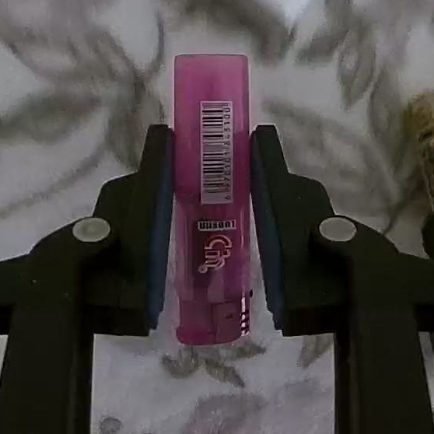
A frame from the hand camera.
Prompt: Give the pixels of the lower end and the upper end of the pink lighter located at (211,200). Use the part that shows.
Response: (213,344) and (208,54)

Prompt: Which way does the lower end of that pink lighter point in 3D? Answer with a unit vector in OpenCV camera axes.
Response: x=0.02, y=0.98, z=0.22

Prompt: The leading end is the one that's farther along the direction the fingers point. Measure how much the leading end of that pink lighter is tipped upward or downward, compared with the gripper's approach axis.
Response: Up by 63°

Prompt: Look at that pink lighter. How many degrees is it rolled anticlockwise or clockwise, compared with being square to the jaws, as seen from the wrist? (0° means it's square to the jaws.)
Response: Anticlockwise by 1°

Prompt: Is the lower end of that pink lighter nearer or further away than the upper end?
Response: Further away

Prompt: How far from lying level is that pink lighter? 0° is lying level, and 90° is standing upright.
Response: 4°

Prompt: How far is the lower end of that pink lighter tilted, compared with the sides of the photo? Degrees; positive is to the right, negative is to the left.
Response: 1

